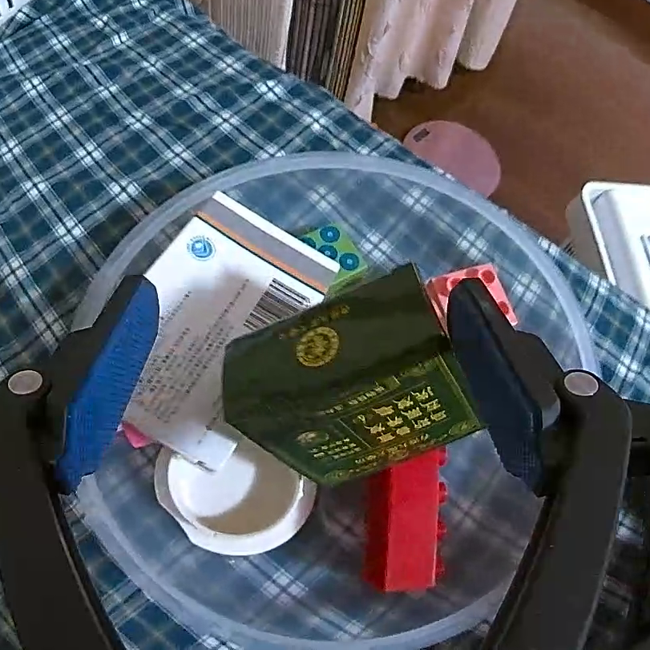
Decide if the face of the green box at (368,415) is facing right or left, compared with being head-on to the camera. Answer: Right.
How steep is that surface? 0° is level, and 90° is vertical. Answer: 66°.
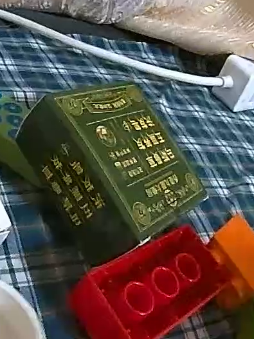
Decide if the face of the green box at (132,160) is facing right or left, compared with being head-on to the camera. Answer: Right.
